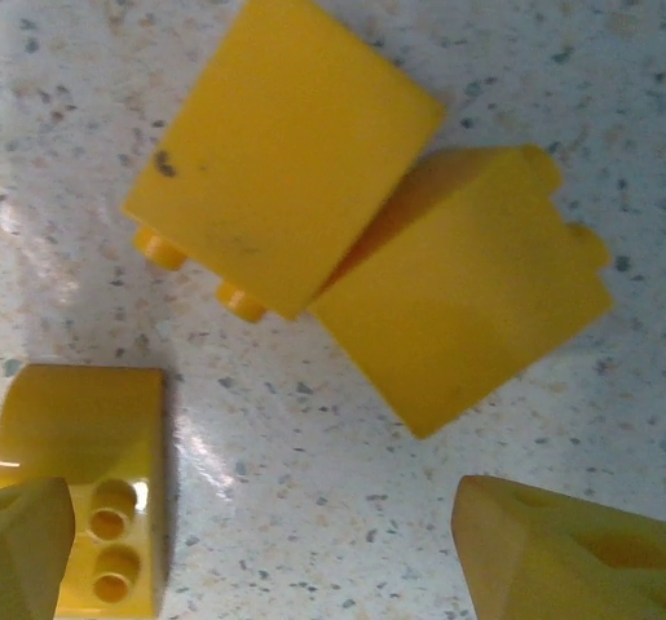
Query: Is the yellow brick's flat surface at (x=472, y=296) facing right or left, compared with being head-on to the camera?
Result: Right.
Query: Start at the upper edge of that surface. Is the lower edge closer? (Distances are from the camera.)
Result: No.
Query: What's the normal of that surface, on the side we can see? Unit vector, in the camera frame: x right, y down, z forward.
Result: x=0.14, y=0.27, z=-0.95
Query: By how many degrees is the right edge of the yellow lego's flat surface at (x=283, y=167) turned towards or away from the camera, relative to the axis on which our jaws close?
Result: 0°.
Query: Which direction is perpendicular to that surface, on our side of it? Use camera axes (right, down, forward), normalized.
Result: x=0.14, y=0.27, z=-0.95
